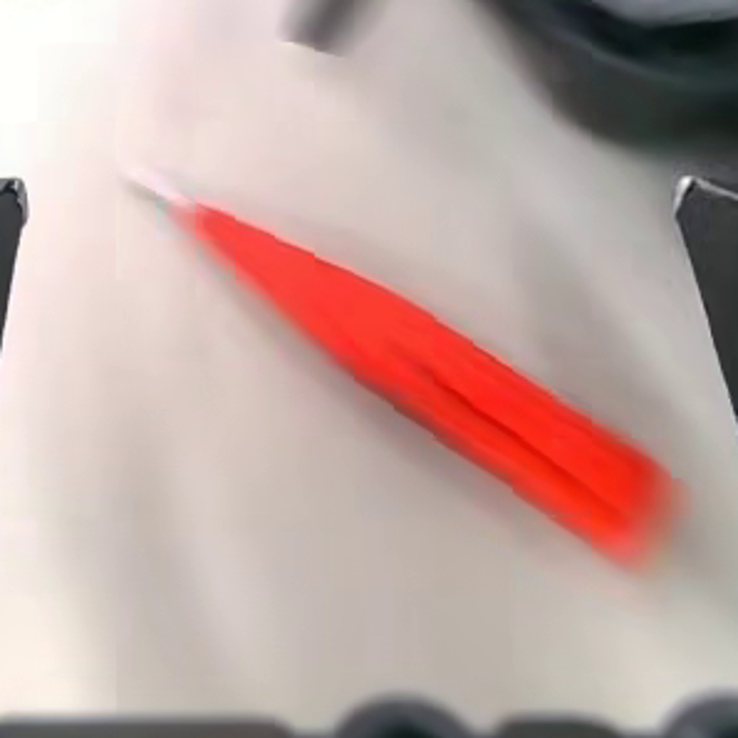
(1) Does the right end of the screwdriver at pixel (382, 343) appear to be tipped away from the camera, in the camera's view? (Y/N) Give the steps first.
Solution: Ends: right (660, 530); left (133, 175)
Axis, left to right (right, down, forward): [0.77, 0.53, -0.35]
Result: N
